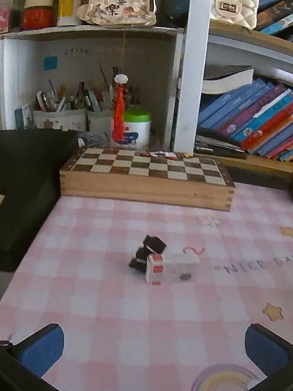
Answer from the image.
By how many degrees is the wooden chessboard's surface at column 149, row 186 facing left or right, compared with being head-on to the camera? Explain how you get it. Normal (right, down, forward): x=-0.04, y=0.33, z=-0.94
Result: 2° left
